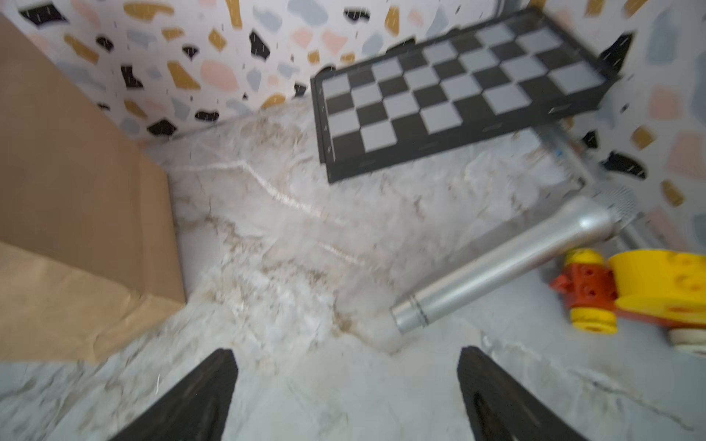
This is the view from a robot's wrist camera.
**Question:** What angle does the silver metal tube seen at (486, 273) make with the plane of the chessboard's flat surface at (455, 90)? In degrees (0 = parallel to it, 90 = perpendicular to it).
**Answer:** 3°

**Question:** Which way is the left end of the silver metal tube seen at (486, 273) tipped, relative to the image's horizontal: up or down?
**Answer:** down

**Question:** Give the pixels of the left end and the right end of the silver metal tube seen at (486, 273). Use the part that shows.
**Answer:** (395, 322) and (607, 209)

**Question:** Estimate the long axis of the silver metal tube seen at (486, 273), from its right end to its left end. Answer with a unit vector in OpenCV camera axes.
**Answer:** (-0.89, 0.45, 0.01)

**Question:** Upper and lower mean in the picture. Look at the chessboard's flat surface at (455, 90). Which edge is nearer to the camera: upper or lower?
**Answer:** lower

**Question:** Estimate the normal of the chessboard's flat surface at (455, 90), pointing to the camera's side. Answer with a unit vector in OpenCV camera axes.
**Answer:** (-0.19, -0.47, -0.86)

